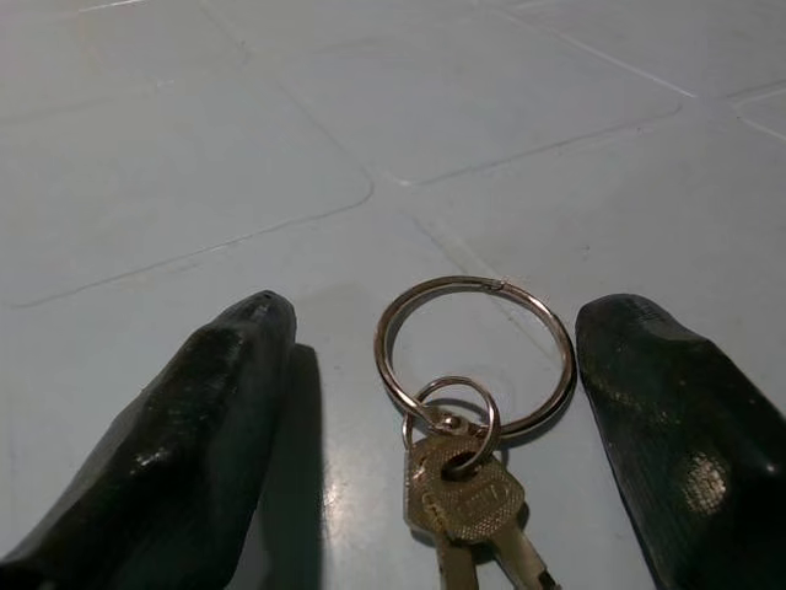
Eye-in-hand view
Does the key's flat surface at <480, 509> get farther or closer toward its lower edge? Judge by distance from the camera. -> Closer.
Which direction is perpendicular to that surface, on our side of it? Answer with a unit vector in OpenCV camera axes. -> (-0.08, -0.59, -0.80)
